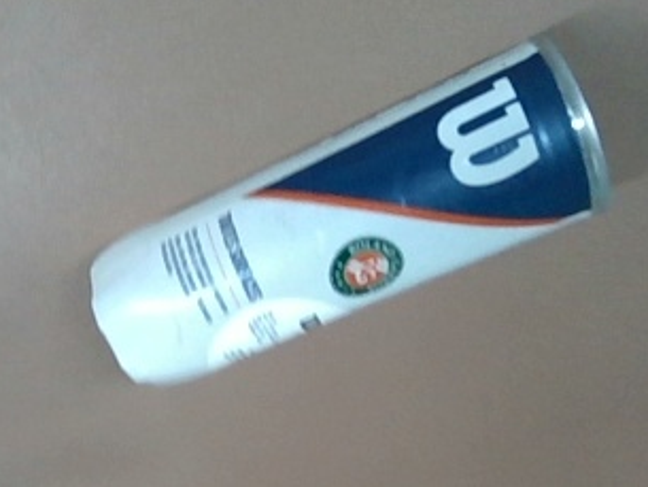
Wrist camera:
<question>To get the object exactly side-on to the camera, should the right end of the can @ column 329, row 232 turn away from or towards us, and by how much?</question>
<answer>Turn it 5 degrees away from us</answer>
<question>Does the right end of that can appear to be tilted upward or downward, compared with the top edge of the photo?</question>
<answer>Up</answer>
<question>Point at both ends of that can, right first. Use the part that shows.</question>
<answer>column 590, row 110 and column 105, row 338</answer>
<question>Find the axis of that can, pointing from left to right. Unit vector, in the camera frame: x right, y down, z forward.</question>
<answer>[0.91, -0.41, -0.08]</answer>
